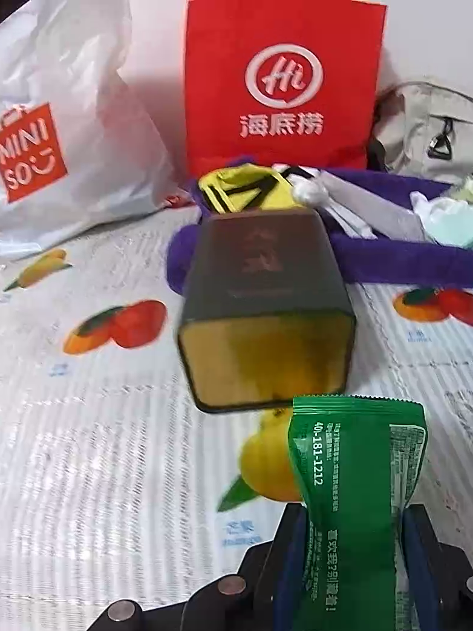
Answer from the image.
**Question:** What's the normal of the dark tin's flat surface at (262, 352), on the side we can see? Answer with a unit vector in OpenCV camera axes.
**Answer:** [0.00, 0.60, -0.80]

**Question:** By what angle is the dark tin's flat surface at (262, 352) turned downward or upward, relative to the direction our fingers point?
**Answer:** 39 degrees down

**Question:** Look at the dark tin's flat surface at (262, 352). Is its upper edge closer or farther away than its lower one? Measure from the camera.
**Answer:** closer

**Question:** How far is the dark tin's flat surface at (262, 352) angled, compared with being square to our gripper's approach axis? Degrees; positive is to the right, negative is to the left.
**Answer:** 16

